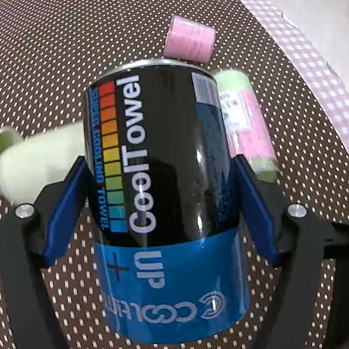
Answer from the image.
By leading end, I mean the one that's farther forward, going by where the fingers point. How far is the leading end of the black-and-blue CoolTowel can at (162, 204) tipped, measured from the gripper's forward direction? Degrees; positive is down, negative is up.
-53
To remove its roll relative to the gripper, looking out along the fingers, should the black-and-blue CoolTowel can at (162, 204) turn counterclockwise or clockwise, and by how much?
turn it 10 degrees clockwise
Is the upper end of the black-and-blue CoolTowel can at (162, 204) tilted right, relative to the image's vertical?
no
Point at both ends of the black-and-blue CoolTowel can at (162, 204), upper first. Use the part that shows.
(142, 61) and (184, 342)
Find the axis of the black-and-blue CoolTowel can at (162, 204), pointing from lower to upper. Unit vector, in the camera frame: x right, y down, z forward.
(-0.15, -0.99, 0.06)
